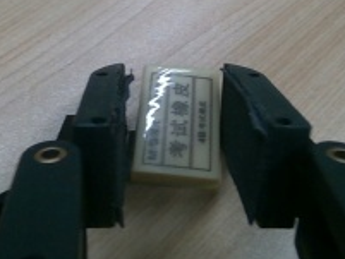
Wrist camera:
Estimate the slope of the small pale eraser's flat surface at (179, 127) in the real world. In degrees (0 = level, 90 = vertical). 2 degrees
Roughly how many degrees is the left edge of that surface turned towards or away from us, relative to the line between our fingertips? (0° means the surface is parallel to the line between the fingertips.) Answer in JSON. {"direction": "towards", "degrees": 3}
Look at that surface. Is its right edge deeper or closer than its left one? Deeper
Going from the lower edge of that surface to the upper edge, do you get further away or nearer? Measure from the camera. Further away
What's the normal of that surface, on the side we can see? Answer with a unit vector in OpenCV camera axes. (0.13, -0.39, -0.91)
